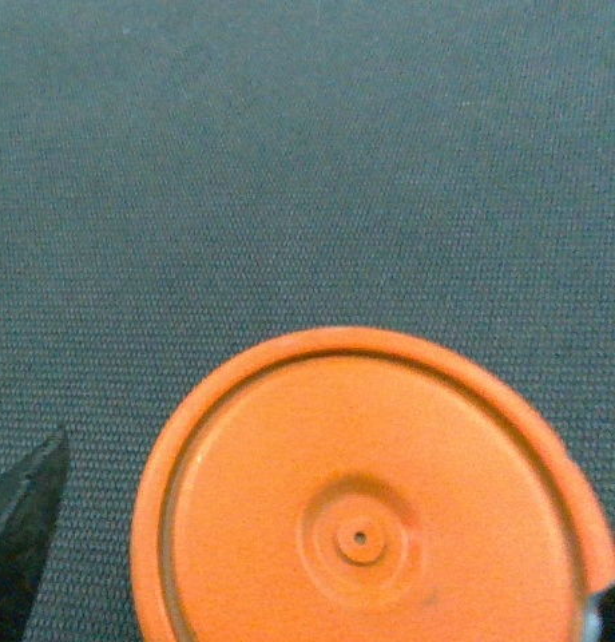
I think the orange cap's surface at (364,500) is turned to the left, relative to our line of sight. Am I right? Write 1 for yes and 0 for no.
0

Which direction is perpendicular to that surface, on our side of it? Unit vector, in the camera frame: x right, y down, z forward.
(0.11, -0.32, -0.94)

